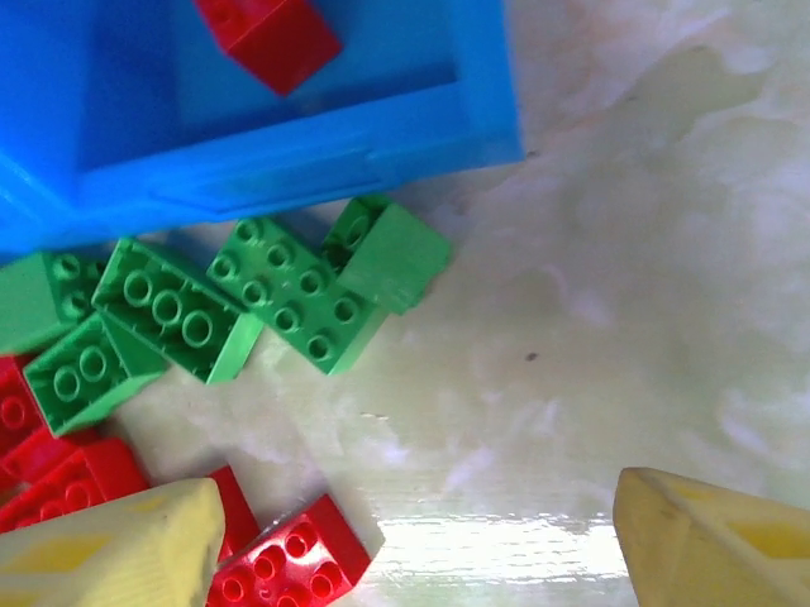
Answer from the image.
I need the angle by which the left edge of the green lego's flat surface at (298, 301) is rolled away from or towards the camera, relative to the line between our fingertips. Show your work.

Normal (right, down, forward): x=-0.29, y=-0.03, z=-0.96
Line between the fingertips: x=1.00, y=-0.03, z=-0.02
Result: Away by 15 deg.

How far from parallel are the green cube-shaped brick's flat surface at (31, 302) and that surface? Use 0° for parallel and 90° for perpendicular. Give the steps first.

Normal (right, down, forward): x=-0.25, y=-0.01, z=-0.97
Other normal: x=-0.29, y=-0.03, z=-0.96
Result: 2 deg.

